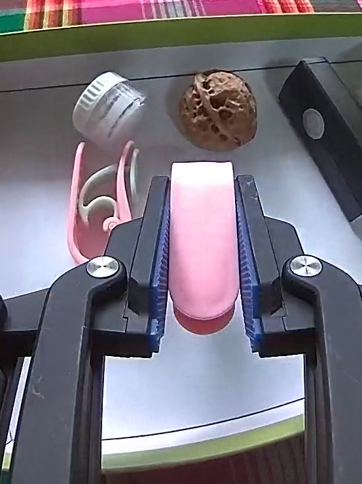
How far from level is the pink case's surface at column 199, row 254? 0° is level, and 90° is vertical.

8°.

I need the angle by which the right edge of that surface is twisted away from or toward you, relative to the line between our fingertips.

0°.

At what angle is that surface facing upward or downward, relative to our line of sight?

9° up.

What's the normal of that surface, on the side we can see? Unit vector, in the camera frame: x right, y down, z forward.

x=-0.04, y=-0.19, z=-0.98

